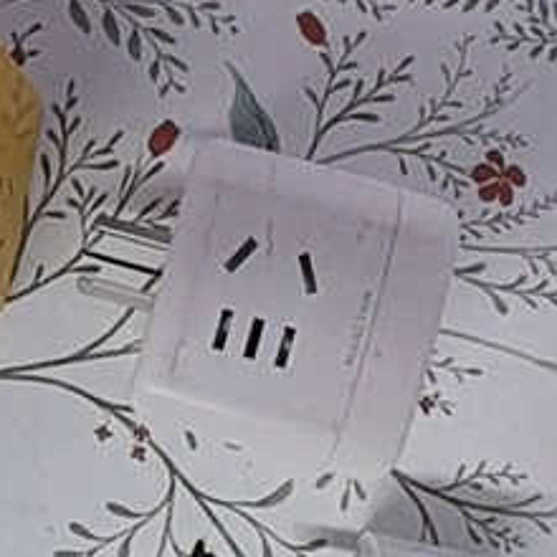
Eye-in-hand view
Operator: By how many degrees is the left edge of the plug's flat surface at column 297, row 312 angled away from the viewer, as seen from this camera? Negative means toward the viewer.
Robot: -7
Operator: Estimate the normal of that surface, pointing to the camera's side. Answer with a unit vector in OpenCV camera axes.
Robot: x=0.10, y=-0.02, z=-0.99
